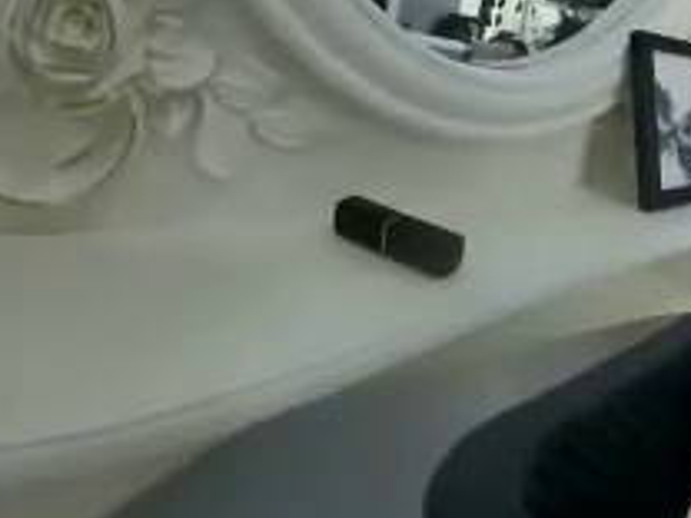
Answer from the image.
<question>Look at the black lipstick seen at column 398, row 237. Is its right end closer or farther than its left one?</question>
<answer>Closer.</answer>
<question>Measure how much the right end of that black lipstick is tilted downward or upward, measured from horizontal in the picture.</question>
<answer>Down by 23 degrees.</answer>
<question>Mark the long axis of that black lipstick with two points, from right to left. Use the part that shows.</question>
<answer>column 461, row 263 and column 334, row 209</answer>
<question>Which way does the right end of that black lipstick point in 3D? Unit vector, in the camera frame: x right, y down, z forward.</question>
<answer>(0.74, 0.37, -0.56)</answer>
